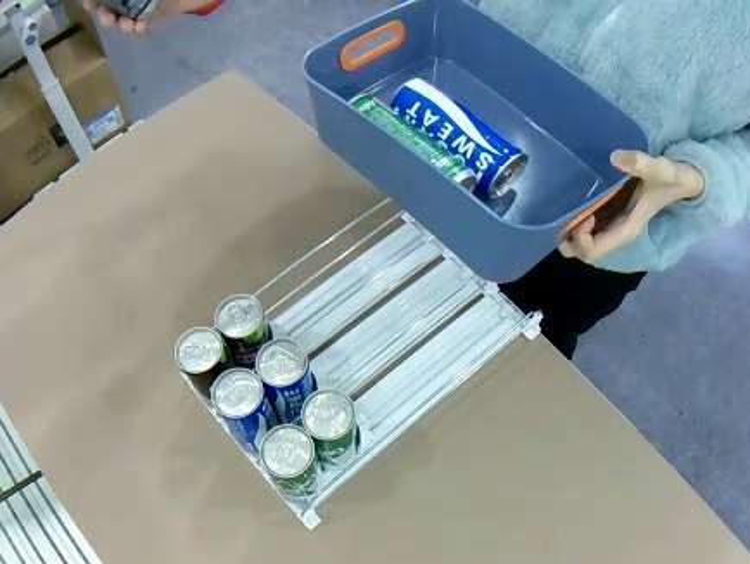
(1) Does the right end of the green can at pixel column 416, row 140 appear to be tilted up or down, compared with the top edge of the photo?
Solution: Down
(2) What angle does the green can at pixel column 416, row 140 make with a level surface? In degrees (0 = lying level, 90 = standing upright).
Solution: 4 deg
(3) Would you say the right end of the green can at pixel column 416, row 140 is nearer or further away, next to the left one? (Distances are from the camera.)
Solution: Nearer
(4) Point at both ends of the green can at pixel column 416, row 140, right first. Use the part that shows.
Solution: column 477, row 185 and column 354, row 97
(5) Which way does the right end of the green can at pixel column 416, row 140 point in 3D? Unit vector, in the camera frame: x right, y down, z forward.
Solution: x=0.74, y=0.62, z=-0.27
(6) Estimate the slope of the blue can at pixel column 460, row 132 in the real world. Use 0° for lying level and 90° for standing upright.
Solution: 1 deg
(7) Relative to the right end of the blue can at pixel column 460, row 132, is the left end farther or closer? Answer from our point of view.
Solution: Farther
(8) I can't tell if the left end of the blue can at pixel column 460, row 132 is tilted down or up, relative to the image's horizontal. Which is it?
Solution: Up
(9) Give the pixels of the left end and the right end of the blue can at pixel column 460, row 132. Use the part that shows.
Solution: column 401, row 87 and column 519, row 180
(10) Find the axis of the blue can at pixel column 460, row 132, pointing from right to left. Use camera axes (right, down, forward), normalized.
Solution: x=-0.67, y=-0.65, z=0.35
